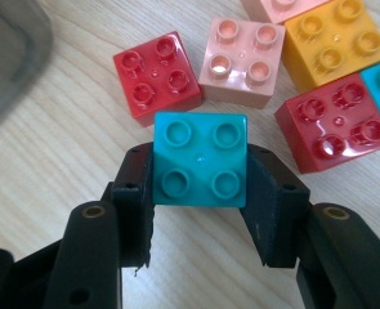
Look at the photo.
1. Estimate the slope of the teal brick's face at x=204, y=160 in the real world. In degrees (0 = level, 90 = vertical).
6°.
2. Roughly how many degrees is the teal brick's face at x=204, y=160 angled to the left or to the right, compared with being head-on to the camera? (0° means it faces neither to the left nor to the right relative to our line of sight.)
3° to the right.
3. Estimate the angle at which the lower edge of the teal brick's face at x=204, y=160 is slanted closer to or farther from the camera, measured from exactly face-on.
0°.
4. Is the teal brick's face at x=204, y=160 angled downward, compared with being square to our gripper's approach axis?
No.
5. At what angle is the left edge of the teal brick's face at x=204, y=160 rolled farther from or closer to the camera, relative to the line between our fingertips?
4° farther from the camera.
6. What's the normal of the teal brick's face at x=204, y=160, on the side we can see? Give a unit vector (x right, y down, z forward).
x=0.00, y=-0.03, z=-1.00
